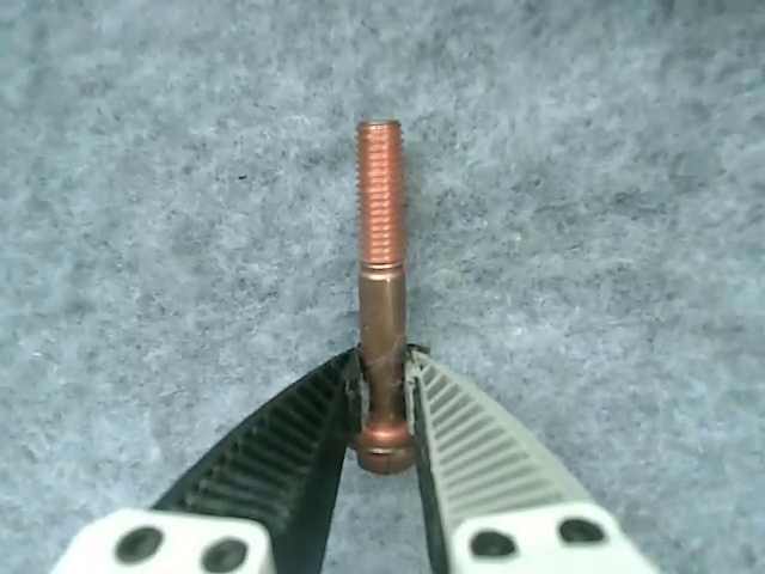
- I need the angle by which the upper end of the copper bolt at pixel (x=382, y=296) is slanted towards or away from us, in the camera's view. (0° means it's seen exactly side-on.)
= towards by 19°
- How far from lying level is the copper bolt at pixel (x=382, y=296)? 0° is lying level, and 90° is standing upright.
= 1°
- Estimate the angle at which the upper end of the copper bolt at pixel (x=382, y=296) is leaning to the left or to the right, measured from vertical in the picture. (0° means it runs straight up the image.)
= left by 1°
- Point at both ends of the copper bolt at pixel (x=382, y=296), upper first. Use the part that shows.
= (x=379, y=121) and (x=385, y=473)
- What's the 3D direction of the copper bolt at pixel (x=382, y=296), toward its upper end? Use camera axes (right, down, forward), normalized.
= (-0.02, -0.96, -0.27)
